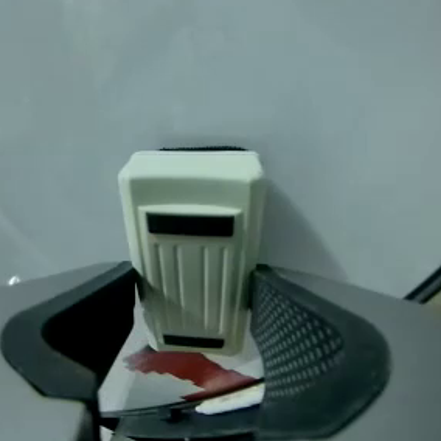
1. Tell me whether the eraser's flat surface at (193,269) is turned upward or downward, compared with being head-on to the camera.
Down
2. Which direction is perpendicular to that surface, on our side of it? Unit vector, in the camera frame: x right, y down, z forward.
x=0.04, y=0.50, z=-0.86
